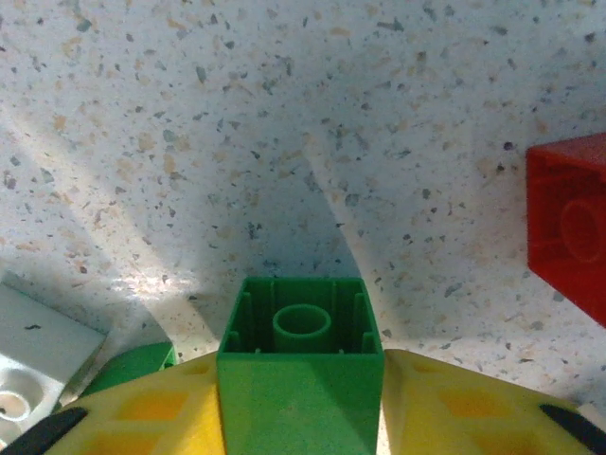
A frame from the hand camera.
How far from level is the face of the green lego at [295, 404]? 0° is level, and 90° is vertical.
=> 2°.
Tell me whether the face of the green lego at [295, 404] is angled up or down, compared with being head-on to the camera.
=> Down.
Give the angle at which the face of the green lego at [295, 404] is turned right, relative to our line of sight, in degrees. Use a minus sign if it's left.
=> 0
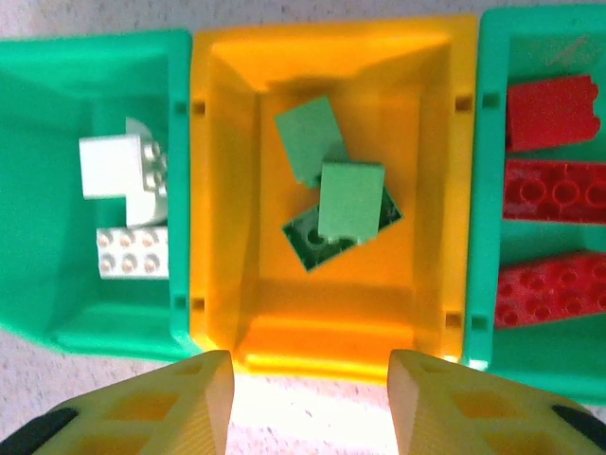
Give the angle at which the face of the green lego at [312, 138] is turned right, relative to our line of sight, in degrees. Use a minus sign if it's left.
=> -4
